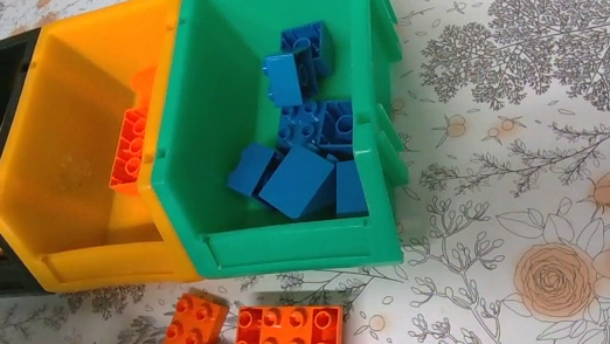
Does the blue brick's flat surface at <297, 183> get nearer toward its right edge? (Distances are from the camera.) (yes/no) yes
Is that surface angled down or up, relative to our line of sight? up
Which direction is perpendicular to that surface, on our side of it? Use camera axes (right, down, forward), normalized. (-0.42, -0.36, -0.83)
